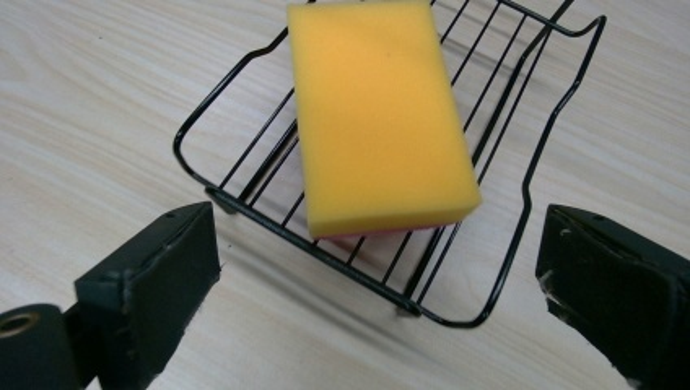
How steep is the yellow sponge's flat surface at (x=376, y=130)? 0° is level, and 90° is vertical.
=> 0°.
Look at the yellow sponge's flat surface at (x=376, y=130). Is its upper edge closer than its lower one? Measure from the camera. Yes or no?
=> No.
